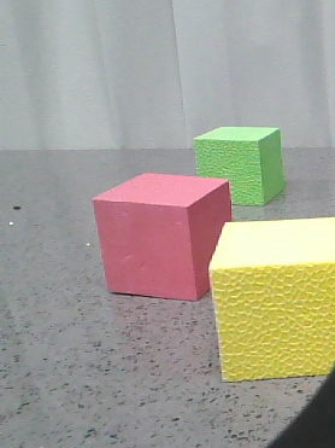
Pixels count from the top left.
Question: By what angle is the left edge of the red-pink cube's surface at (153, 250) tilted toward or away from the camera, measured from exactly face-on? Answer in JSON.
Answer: {"direction": "away", "degrees": 32}

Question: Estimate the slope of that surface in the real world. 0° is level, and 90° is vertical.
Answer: 90°.

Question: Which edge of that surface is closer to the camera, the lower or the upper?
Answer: Upper.

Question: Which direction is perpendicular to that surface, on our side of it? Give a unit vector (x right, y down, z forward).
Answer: x=-0.48, y=0.33, z=-0.81

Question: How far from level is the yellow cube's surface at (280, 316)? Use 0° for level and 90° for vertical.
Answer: 89°.

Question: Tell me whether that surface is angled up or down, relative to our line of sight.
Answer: Down.

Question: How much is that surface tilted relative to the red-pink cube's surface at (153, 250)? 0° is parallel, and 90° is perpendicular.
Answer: 18°.

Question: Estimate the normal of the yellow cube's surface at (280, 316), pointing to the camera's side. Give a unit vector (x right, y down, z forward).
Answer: x=-0.20, y=0.31, z=-0.93

